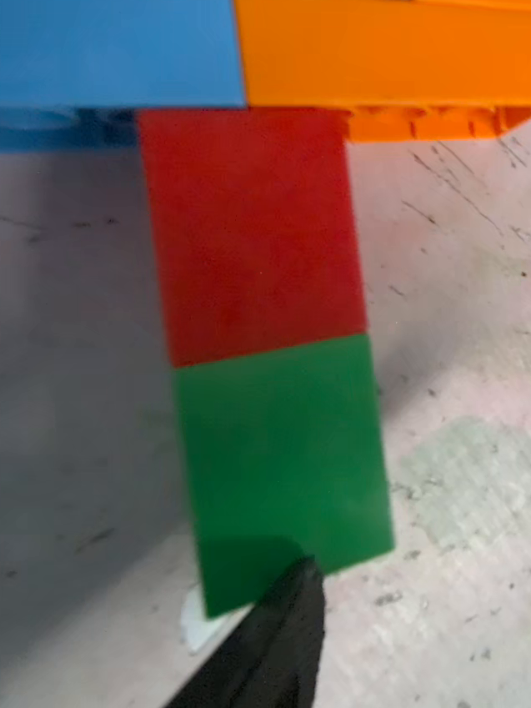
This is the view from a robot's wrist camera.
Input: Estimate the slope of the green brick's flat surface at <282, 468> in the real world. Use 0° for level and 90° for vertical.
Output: 1 degree
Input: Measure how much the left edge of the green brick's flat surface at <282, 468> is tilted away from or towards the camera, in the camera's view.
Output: towards the camera by 6 degrees
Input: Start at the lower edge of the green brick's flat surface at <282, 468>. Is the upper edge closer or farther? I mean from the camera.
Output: closer
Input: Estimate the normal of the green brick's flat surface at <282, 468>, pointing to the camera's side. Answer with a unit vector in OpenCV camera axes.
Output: x=0.07, y=0.12, z=-0.99
